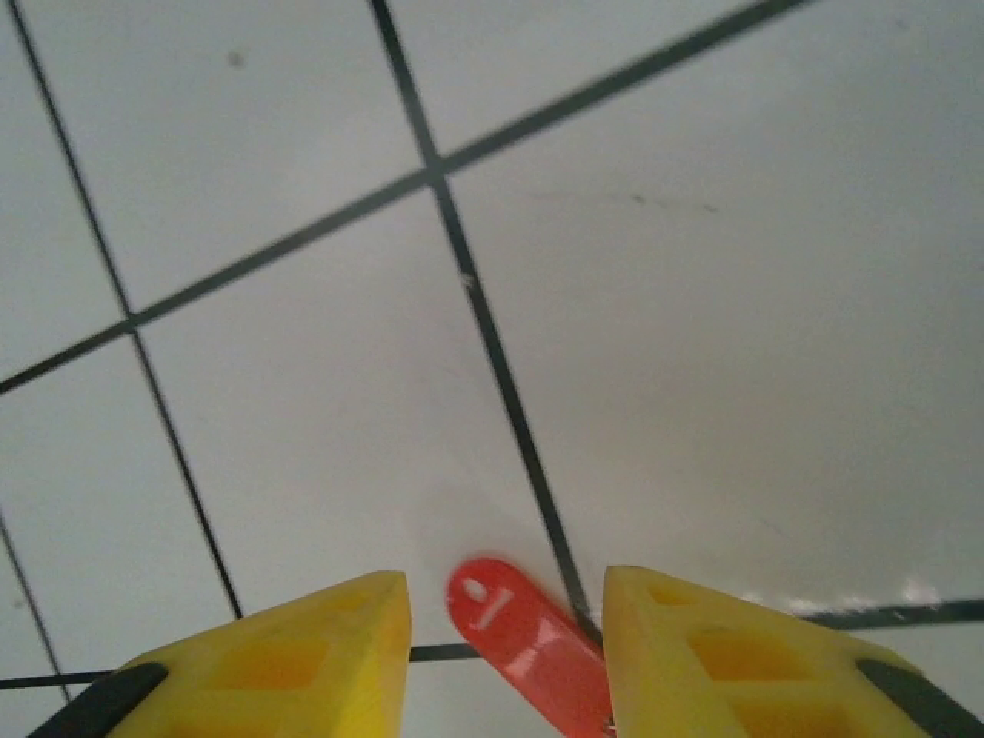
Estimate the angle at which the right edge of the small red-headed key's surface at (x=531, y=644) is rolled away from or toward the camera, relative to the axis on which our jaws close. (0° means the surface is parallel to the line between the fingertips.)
23 degrees toward
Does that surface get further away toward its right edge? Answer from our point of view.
No
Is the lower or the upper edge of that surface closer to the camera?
Upper
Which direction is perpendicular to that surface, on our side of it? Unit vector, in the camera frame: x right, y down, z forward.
x=-0.41, y=0.13, z=-0.91
